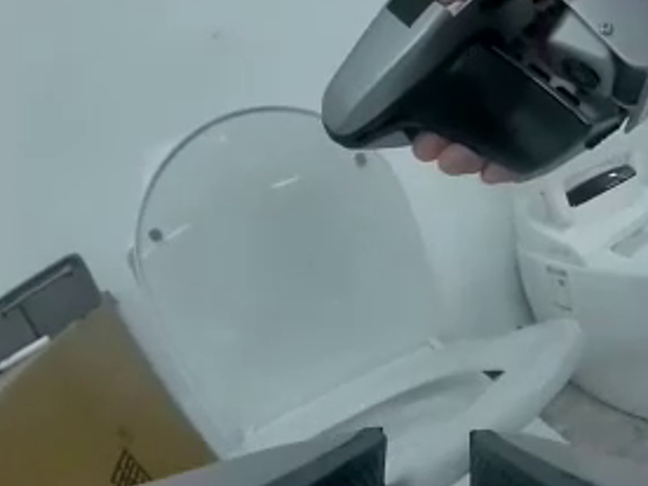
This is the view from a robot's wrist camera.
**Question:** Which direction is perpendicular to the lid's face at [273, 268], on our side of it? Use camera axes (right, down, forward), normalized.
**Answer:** x=0.11, y=0.06, z=-0.99

